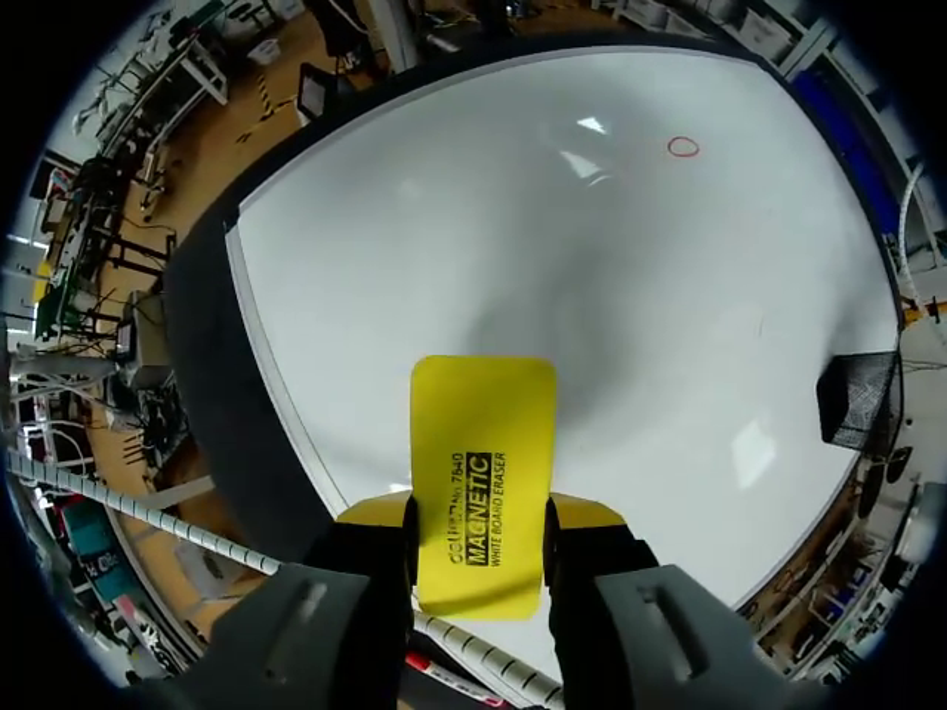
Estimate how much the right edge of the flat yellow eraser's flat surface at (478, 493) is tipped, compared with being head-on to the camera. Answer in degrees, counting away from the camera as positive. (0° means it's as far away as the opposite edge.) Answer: -2
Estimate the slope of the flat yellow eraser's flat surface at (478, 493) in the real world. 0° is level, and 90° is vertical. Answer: 4 deg.
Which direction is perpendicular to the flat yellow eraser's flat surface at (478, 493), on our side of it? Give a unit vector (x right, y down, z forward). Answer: (-0.05, -0.11, -0.99)
